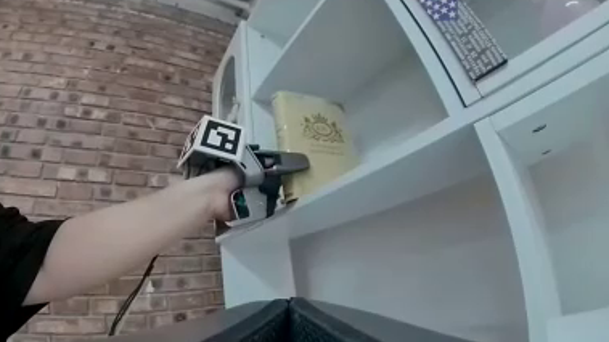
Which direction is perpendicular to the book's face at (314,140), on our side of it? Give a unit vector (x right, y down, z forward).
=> (0.45, -0.38, -0.81)
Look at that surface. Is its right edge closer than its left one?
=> no
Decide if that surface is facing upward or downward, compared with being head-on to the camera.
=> up
